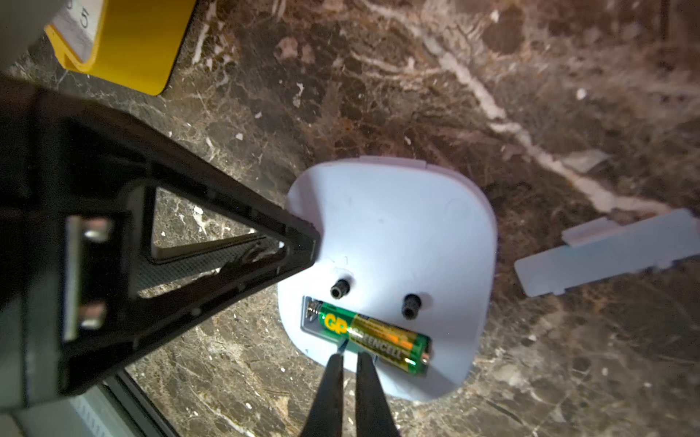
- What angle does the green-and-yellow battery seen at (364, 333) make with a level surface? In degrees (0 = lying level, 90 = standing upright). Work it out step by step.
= Ends: left (307, 307); right (428, 362)
Axis, right to left (right, down, forward): (-0.88, -0.19, 0.43)
Up: (-0.37, 0.11, -0.92)
Result: 5°
